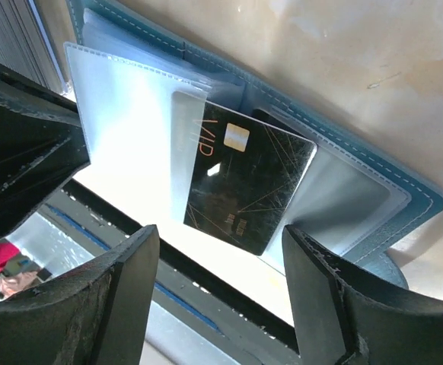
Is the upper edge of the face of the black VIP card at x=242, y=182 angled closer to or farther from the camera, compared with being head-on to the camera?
Closer.
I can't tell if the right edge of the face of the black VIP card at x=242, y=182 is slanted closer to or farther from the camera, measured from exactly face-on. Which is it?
Closer.
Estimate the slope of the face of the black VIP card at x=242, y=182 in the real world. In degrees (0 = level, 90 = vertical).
11°.
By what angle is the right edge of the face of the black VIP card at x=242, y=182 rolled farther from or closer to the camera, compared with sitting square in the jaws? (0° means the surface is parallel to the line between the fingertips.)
22° closer.
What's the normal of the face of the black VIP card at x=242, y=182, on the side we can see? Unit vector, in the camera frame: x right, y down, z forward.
[-0.39, 0.65, -0.65]
